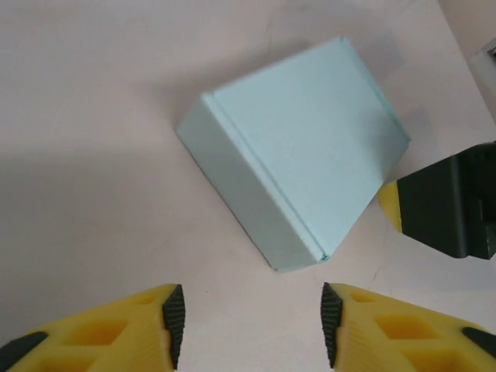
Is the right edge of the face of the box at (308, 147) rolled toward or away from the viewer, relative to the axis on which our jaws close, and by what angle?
Away by 32°
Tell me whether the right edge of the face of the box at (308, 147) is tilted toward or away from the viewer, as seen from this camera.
Away
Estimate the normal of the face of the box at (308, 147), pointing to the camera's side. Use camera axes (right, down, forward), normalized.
x=0.51, y=-0.33, z=-0.79
